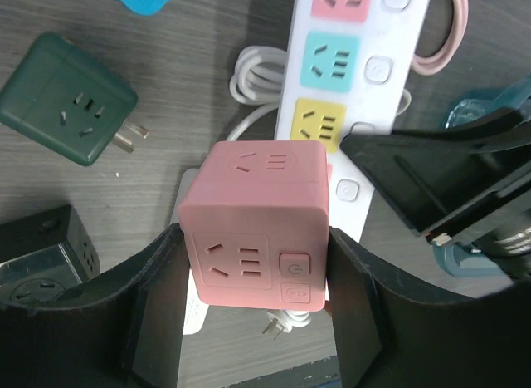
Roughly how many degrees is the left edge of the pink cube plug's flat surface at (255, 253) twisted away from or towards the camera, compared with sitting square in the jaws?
away from the camera by 9°
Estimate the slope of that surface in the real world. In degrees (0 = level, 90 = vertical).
34°
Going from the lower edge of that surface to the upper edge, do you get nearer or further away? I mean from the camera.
nearer
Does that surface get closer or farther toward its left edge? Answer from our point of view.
farther
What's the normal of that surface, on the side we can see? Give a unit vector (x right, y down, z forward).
(-0.14, 0.51, -0.85)
